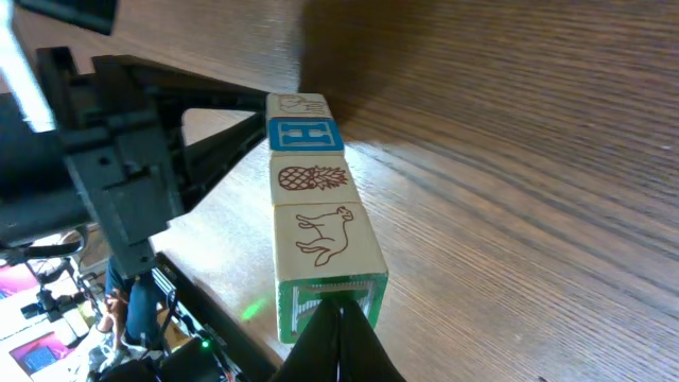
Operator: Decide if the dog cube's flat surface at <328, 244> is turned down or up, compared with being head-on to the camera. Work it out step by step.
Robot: Normal (right, down, forward): [0.10, -0.77, -0.63]
Result: up
